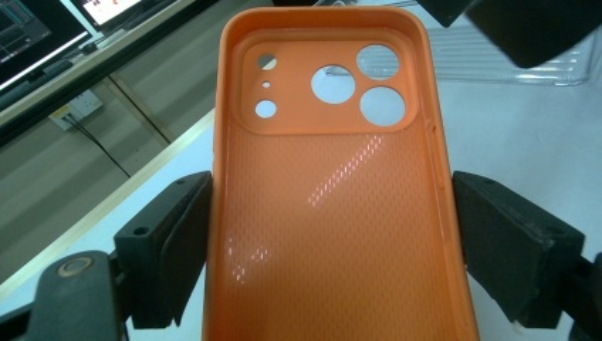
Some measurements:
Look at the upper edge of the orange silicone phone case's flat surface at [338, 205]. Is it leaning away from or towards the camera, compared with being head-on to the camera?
away from the camera
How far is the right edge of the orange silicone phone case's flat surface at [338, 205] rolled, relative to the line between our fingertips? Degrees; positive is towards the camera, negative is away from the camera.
0
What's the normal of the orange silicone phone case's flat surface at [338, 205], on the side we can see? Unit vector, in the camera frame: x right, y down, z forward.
(0.00, -0.29, -0.96)
